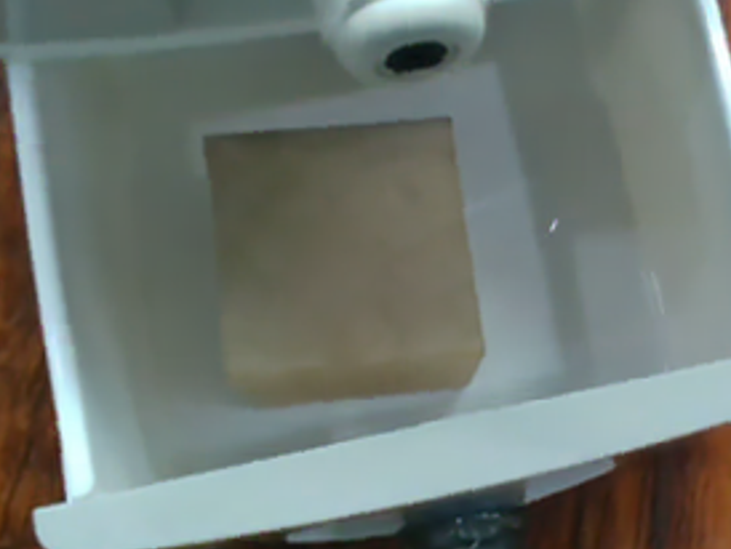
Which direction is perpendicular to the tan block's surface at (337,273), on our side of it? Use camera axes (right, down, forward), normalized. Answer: (0.03, -0.16, -0.99)
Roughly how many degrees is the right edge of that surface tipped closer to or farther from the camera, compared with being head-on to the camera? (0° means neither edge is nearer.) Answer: 0°
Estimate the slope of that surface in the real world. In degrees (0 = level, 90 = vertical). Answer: 4°
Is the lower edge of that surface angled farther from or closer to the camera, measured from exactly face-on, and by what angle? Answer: Closer by 9°
